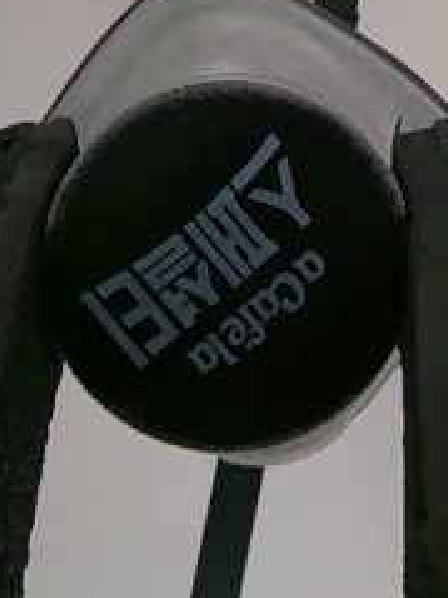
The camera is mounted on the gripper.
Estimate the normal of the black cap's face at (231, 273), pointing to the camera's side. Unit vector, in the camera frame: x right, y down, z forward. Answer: (-0.08, 0.33, -0.94)
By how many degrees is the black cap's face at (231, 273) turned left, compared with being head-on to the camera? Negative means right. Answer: 4
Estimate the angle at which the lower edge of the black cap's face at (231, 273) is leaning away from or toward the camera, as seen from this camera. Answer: 18 degrees away from the camera
